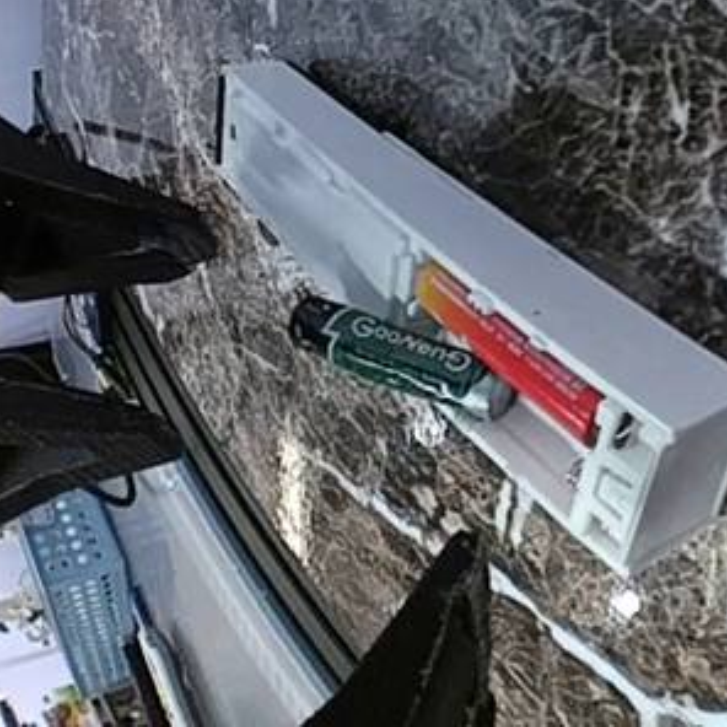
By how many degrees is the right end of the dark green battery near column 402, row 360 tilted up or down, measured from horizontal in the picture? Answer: down by 22°
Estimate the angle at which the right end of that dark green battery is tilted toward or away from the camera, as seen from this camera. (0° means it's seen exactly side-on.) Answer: toward by 29°
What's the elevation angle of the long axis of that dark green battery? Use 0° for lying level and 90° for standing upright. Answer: 22°
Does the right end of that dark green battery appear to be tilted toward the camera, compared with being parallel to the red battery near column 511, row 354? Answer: no
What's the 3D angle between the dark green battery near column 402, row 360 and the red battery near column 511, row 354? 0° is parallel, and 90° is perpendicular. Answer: 21°
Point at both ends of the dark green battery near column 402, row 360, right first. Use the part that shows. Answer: column 513, row 404 and column 293, row 313
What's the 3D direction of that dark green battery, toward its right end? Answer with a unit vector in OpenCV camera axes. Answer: (0.79, 0.33, -0.52)
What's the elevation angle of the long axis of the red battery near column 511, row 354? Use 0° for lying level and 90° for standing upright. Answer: 1°
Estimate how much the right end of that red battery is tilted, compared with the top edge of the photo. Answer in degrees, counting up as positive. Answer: -39
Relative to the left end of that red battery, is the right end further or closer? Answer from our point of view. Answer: closer
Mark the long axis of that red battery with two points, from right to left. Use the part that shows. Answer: column 606, row 427 and column 418, row 278
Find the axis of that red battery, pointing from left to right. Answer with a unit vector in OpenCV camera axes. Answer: (0.51, 0.53, -0.68)
